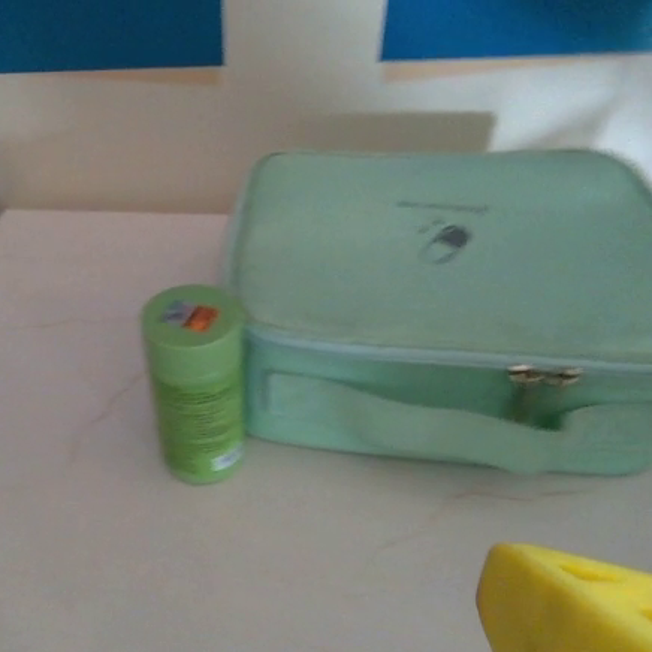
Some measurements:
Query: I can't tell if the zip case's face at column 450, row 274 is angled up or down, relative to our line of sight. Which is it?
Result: Up.
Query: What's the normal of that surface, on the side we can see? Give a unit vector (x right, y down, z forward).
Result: x=0.06, y=-0.75, z=-0.66
